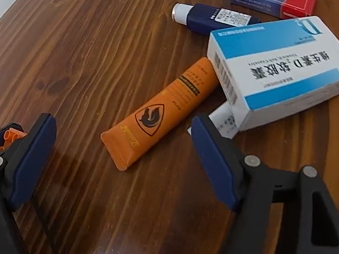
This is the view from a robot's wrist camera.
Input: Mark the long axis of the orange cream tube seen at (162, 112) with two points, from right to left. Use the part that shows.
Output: (212, 64) and (108, 157)
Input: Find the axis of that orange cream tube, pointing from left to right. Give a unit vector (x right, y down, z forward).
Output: x=0.74, y=-0.67, z=-0.05
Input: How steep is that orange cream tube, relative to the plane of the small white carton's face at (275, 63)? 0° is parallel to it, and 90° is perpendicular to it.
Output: 20°
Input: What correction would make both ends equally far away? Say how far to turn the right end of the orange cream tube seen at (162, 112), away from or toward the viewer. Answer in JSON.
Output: {"turn": "away", "degrees": 2}
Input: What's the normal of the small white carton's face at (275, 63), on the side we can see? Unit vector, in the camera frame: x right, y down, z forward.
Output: x=0.01, y=-0.43, z=-0.90
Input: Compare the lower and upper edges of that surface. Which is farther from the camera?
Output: the upper edge
